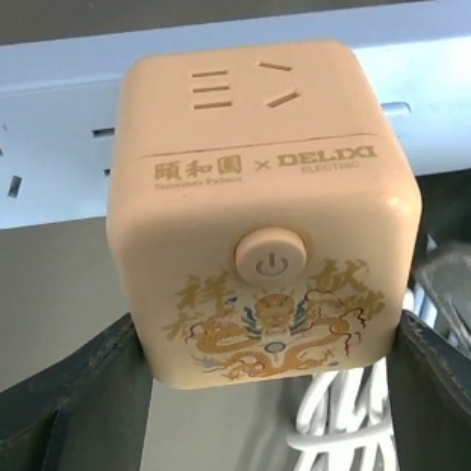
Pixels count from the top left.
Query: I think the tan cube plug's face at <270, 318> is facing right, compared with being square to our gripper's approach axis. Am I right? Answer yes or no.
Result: yes
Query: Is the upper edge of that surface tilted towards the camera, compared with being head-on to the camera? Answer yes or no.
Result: yes
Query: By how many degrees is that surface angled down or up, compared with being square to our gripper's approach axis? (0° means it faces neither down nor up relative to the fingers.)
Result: up by 13 degrees
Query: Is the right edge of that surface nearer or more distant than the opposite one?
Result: more distant
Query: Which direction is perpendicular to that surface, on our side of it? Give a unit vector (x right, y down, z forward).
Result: x=0.10, y=0.58, z=-0.81
